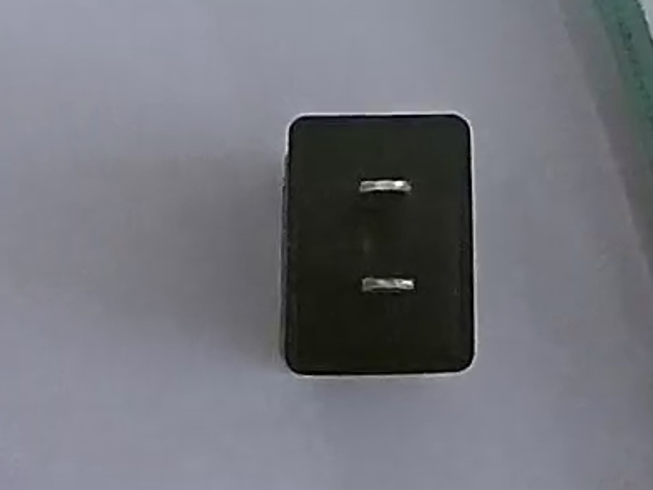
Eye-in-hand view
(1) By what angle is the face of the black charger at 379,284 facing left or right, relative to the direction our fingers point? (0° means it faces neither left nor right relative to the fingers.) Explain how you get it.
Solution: Normal (right, down, forward): [-0.04, 0.04, -1.00]
Fingers: [-0.05, -0.61, 0.79]
Result: 6° left
